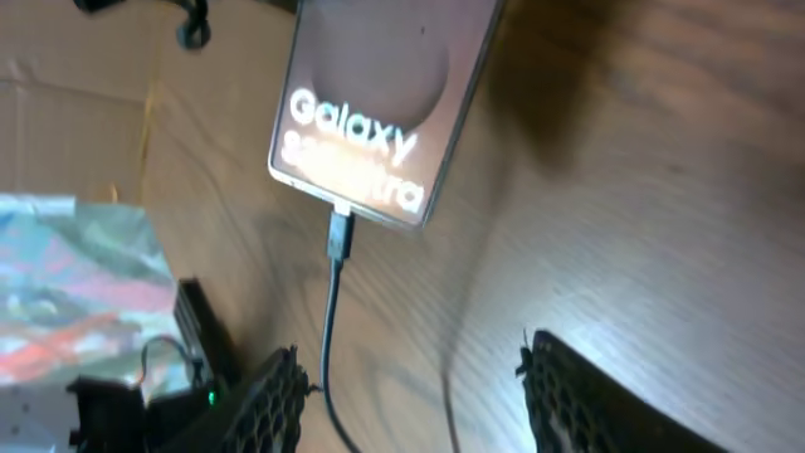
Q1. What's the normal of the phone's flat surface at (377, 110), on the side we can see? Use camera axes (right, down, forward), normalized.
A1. [-0.30, 0.26, -0.92]

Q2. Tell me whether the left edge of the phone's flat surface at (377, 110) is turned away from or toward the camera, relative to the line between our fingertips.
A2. away from the camera

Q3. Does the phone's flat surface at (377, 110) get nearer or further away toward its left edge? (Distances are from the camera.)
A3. further away

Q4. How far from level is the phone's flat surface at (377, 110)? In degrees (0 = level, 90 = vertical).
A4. 31 degrees

